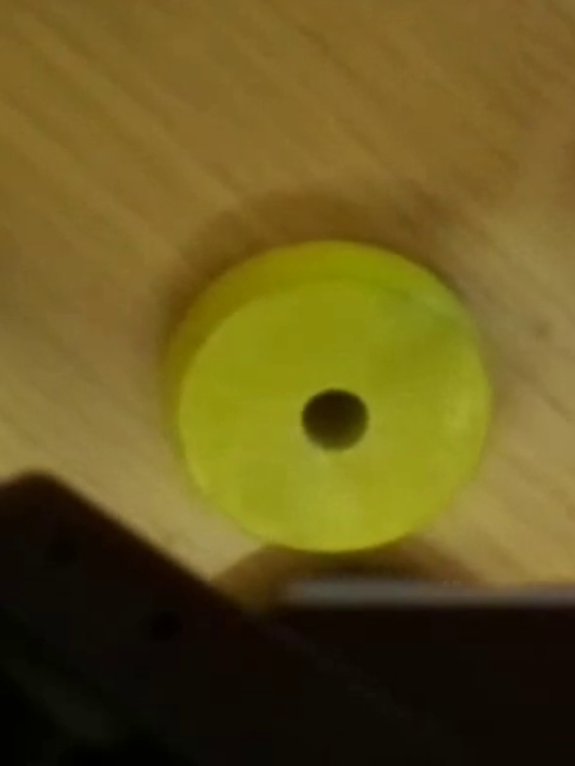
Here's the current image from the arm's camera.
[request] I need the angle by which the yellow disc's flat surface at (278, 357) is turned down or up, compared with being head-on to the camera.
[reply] down by 25 degrees
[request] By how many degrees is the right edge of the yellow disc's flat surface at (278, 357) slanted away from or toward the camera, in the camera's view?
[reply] away by 7 degrees
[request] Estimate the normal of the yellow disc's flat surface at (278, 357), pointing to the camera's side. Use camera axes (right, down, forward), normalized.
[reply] x=0.11, y=0.44, z=-0.89
